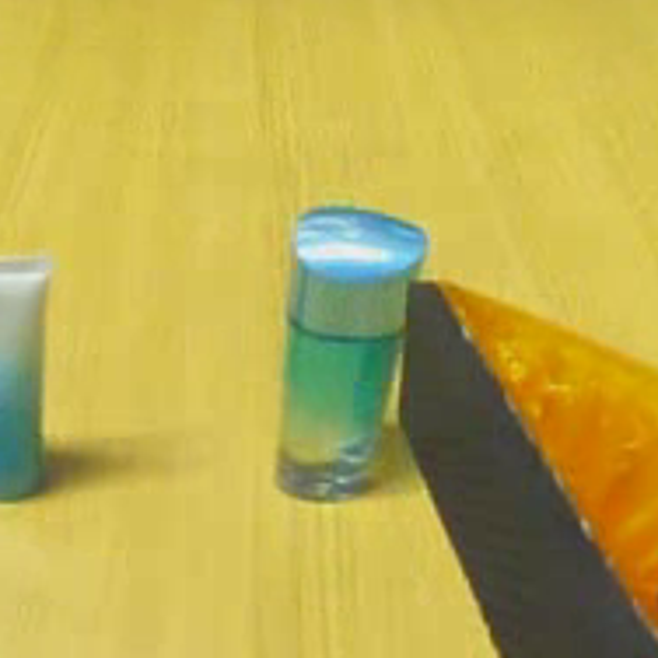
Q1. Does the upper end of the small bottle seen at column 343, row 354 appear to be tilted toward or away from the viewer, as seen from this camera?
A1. toward

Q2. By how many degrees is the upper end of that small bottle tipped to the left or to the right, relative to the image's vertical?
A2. 6° right

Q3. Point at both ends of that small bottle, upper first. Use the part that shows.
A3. column 356, row 209 and column 326, row 497

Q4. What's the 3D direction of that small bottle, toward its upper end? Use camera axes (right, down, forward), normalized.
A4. x=0.03, y=-0.70, z=-0.71

